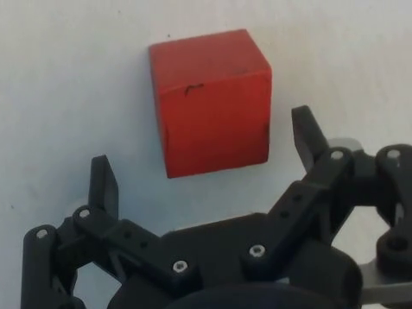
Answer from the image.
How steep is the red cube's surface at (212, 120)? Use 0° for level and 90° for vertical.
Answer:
4 degrees.
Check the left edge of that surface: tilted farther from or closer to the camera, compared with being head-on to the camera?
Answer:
Closer.
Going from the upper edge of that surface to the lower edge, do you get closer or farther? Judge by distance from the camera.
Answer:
Farther.
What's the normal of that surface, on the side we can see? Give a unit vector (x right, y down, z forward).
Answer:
x=0.20, y=0.59, z=-0.78
